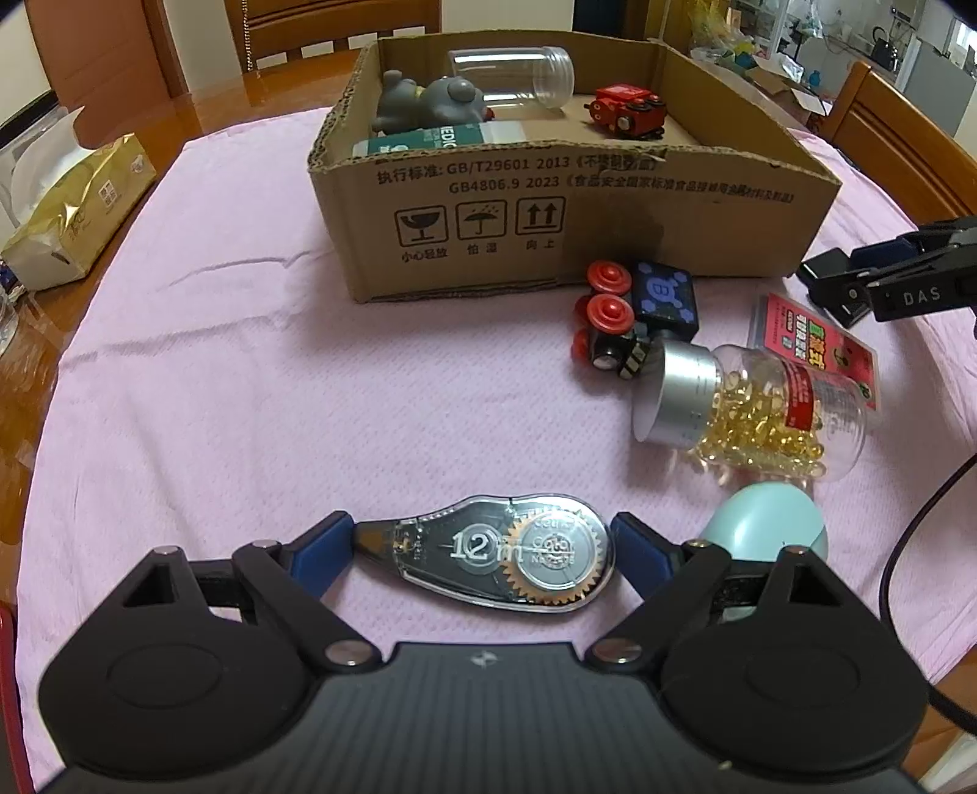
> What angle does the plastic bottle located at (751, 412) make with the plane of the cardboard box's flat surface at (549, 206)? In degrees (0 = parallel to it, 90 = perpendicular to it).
20°
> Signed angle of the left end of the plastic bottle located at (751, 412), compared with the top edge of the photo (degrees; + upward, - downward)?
13
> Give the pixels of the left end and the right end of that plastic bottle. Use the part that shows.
(635, 387) and (864, 439)
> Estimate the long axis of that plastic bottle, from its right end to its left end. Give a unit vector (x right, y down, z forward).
(-0.97, -0.18, 0.14)
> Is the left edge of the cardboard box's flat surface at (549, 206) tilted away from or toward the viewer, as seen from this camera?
Toward the viewer
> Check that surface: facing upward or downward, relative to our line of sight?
Downward
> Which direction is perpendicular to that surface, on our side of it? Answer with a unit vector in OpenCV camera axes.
(0.13, 0.84, -0.53)
